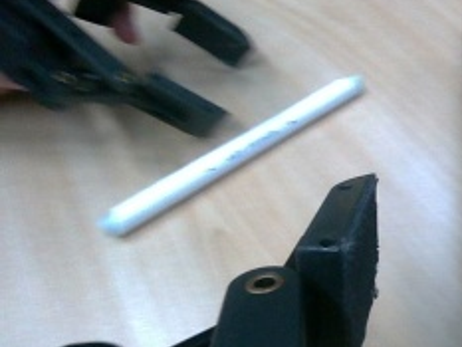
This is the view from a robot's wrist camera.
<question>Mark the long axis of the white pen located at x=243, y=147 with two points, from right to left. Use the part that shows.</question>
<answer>x=361, y=77 and x=103, y=230</answer>
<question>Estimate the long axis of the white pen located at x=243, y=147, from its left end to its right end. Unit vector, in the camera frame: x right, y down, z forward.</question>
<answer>[0.83, -0.55, 0.07]</answer>
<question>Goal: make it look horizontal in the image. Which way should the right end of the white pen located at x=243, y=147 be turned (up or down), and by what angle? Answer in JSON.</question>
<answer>{"turn": "down", "degrees": 31}</answer>
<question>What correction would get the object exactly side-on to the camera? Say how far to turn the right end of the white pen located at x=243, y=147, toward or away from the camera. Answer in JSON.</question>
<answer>{"turn": "toward", "degrees": 8}</answer>
